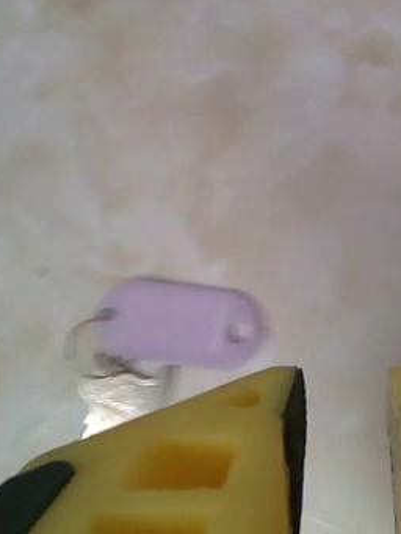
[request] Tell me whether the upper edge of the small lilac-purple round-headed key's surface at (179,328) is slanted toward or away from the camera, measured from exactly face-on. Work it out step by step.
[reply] Normal (right, down, forward): (-0.32, -0.22, -0.92)
Result: Away
